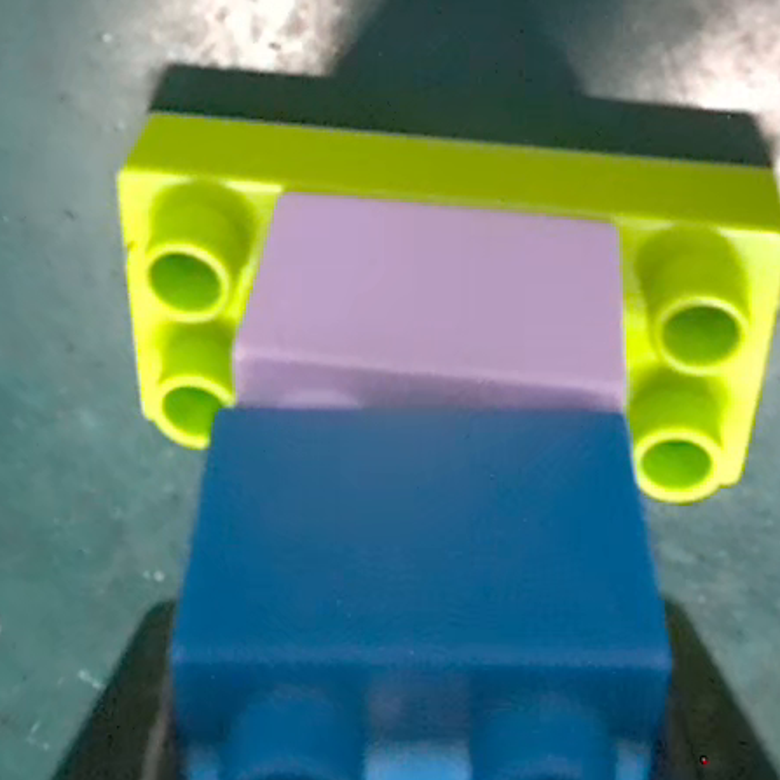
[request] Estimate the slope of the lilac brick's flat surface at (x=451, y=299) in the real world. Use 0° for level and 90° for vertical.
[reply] 89 deg
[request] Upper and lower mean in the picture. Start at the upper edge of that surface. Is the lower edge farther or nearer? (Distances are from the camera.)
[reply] Nearer
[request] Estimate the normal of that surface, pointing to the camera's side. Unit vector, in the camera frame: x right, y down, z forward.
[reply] [0.02, -0.69, -0.73]
